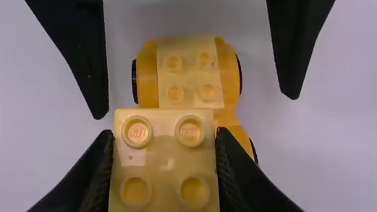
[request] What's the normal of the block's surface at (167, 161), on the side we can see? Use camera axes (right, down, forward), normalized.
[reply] (0.06, -0.21, -0.98)
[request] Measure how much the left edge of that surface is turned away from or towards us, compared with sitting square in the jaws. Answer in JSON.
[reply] {"direction": "none", "degrees": 0}
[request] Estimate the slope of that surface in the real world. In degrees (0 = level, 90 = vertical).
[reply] 0 degrees
